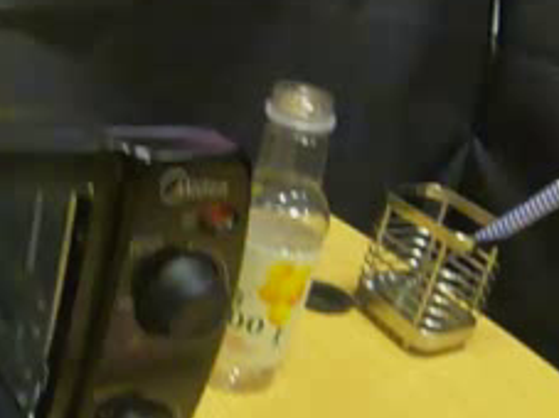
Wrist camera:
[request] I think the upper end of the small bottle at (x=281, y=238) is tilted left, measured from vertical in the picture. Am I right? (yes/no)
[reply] No
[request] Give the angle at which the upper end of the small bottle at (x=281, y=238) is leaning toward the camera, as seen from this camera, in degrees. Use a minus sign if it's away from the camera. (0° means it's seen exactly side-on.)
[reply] 10
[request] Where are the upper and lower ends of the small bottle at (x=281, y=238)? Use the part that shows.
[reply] (x=302, y=83) and (x=244, y=392)
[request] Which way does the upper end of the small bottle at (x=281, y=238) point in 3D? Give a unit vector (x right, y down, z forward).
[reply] x=0.16, y=-0.98, z=-0.13
